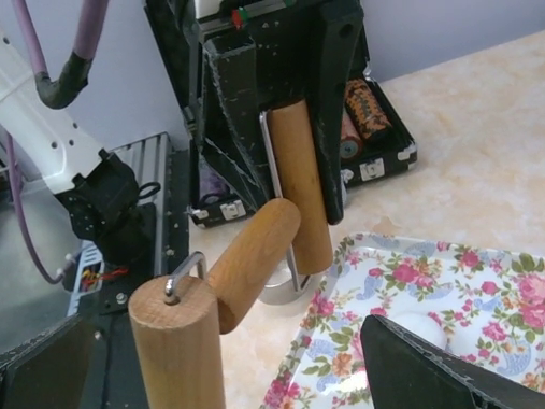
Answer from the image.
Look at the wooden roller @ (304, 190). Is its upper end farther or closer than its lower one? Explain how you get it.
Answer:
Ends: upper (285, 104); lower (322, 272)
Axis, lower to upper (right, down, forward): [-0.24, -0.90, -0.36]
Result: closer
